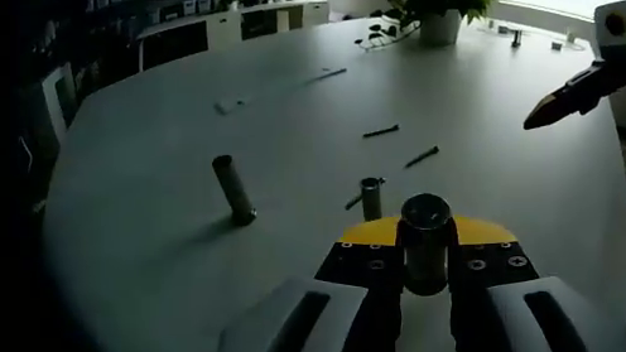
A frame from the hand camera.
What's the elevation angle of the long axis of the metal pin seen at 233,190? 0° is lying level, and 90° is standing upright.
90°

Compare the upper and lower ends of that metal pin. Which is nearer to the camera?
upper

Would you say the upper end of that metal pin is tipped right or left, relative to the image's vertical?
left

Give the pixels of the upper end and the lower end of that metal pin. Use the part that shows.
220,156 and 249,223

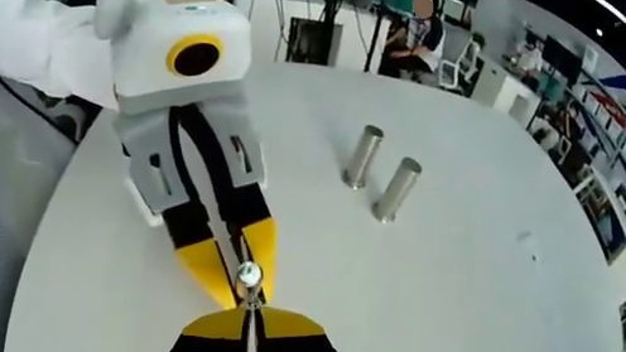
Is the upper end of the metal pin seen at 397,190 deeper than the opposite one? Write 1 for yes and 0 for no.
0

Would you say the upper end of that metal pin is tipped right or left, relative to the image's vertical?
right

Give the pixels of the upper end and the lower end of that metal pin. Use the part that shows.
414,160 and 378,220

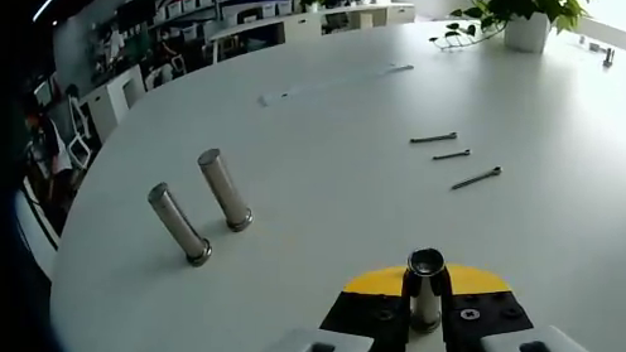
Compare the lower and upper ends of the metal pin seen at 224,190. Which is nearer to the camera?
upper

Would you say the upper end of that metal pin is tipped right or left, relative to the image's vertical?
left

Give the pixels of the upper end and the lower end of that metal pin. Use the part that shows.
205,151 and 245,228

